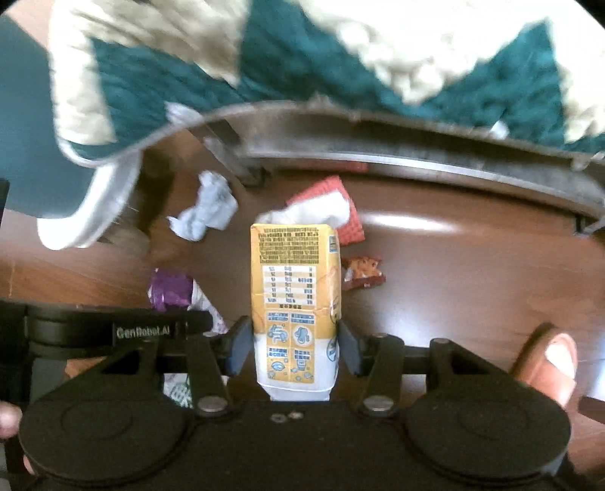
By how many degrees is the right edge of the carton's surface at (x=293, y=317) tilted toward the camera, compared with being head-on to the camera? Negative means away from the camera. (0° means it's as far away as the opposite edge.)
13
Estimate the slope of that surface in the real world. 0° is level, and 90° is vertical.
10 deg
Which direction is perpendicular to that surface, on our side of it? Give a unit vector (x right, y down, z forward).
x=-0.20, y=-0.03, z=-0.98
